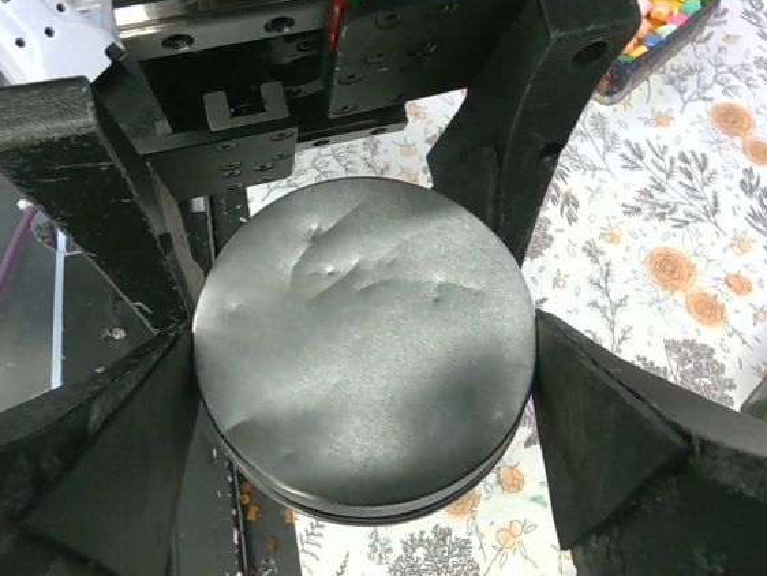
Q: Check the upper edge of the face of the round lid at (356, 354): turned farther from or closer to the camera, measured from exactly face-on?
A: Farther.
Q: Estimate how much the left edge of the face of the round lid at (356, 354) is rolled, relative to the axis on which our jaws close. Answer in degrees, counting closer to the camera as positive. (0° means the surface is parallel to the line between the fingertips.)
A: 2
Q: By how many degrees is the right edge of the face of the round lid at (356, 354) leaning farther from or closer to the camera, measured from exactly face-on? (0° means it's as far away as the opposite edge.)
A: 1 deg farther.
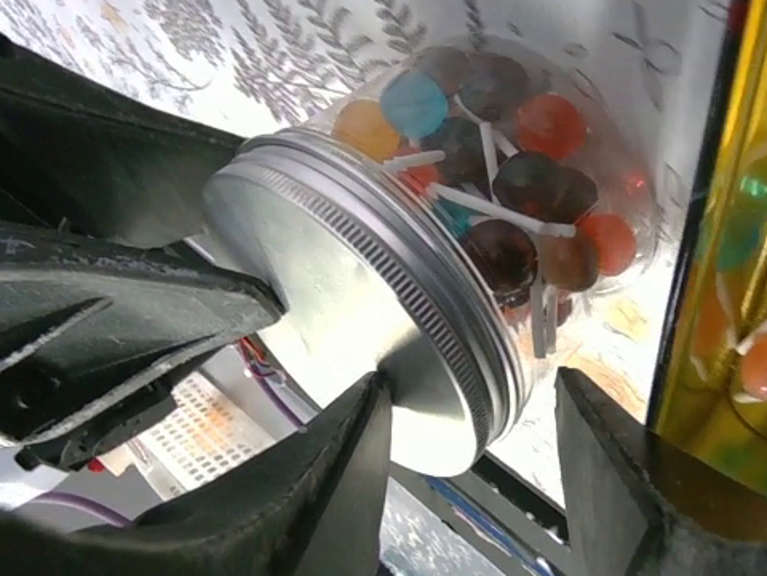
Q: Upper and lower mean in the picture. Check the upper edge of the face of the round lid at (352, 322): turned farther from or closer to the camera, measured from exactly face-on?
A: Closer.
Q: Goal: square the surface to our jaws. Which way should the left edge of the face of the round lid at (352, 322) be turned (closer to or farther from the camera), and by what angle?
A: Turn it 38 deg closer to the camera.
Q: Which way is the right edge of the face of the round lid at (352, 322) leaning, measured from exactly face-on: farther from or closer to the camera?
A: Closer.
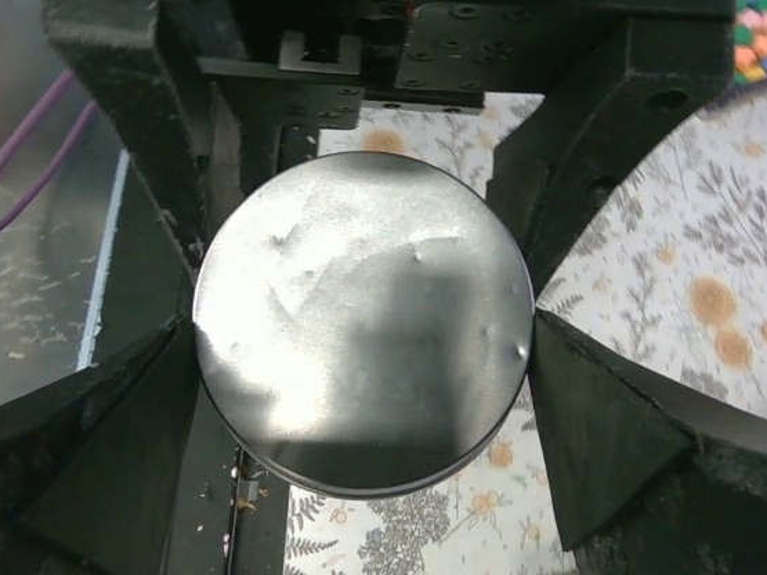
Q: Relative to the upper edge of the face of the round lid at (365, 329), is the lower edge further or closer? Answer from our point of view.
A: Closer.
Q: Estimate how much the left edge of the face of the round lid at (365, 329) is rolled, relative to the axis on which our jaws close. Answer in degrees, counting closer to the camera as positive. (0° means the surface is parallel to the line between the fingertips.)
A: 2
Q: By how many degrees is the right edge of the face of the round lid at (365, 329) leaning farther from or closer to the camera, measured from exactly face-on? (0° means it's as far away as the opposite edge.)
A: 1 deg farther.
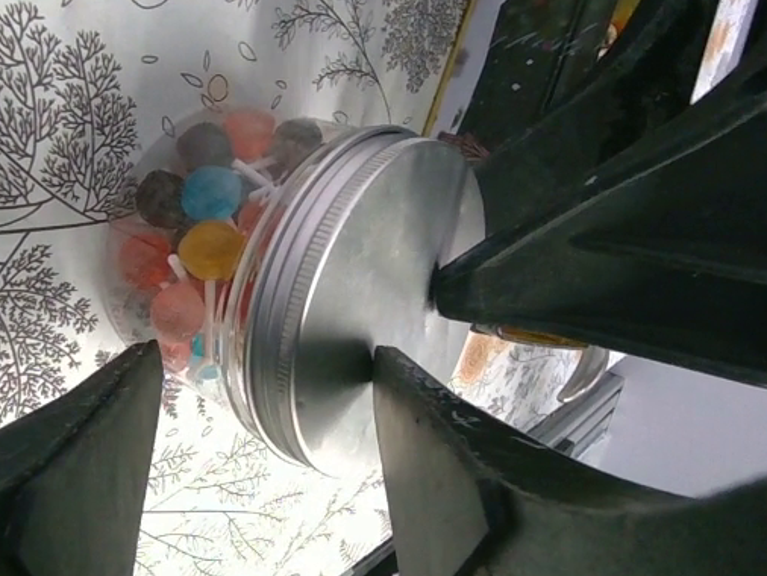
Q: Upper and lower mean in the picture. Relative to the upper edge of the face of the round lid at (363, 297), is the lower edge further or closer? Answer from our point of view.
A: Further.
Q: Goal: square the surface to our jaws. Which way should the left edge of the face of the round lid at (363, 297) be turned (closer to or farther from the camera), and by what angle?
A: Turn it 48 deg farther from the camera.
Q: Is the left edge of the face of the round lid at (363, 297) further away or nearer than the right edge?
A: Nearer.
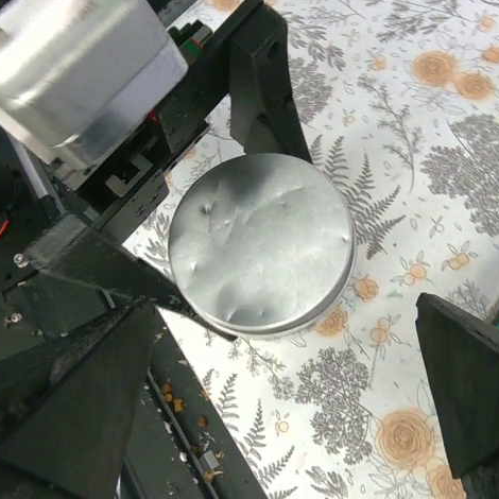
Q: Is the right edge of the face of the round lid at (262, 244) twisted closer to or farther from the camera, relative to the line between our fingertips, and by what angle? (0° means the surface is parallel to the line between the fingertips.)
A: 6 deg closer.
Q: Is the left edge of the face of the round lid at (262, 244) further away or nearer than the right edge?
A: Further away.
